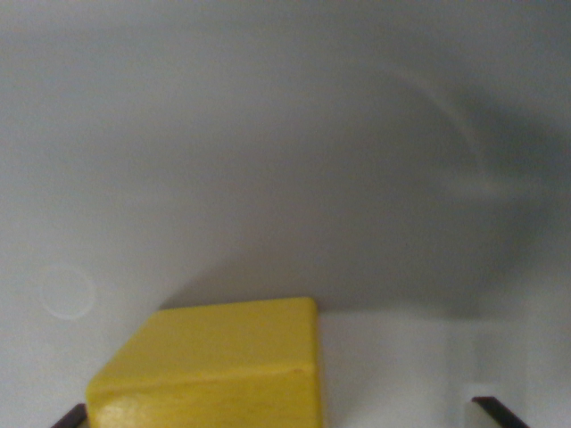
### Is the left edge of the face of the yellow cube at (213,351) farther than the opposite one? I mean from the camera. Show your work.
Normal (right, down, forward): x=-0.11, y=-0.98, z=-0.16
Result: Yep.

